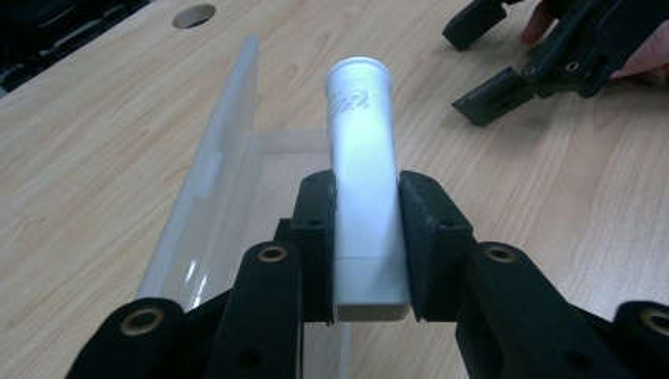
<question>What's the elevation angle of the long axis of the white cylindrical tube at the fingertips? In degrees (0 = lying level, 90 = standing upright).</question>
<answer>7°</answer>
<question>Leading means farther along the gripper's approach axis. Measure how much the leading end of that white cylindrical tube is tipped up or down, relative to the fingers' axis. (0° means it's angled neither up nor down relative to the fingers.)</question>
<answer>44° up</answer>
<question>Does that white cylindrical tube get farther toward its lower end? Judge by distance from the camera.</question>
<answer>no</answer>
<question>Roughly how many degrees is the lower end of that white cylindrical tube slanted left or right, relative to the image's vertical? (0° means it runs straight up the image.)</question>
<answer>4° right</answer>
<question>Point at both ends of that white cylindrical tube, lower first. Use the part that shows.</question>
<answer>x=375, y=320 and x=355, y=57</answer>
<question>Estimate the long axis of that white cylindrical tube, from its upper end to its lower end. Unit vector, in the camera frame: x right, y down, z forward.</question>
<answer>(0.02, 0.88, -0.47)</answer>
